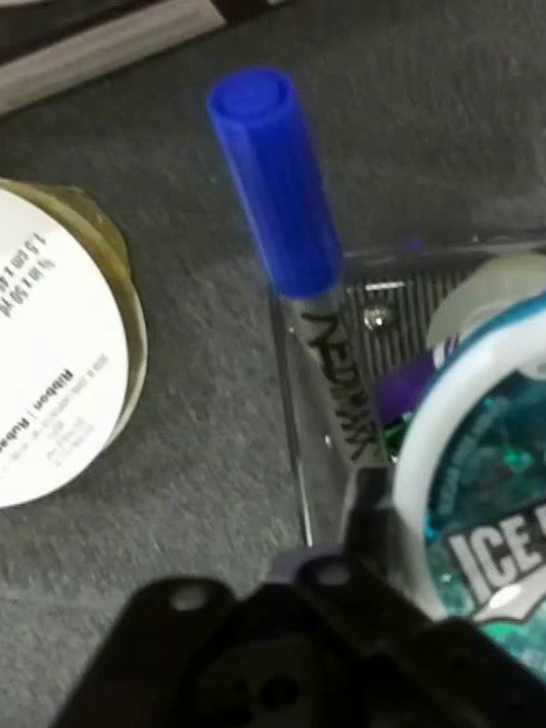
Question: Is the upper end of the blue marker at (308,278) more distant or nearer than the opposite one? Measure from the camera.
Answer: nearer

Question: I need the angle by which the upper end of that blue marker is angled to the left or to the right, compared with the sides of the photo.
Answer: 17 deg to the left

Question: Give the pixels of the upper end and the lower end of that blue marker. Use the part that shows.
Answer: (244,70) and (366,467)

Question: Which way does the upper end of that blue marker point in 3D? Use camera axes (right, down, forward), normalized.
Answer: (-0.23, -0.57, -0.79)

